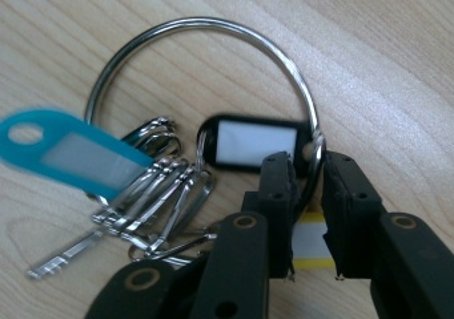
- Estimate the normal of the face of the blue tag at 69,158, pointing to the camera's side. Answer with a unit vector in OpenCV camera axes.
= x=0.29, y=0.61, z=-0.74
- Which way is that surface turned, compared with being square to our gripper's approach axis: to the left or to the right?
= To the right.
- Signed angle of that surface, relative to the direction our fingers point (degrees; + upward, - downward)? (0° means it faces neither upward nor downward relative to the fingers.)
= -24
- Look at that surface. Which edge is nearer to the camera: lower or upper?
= The upper edge.
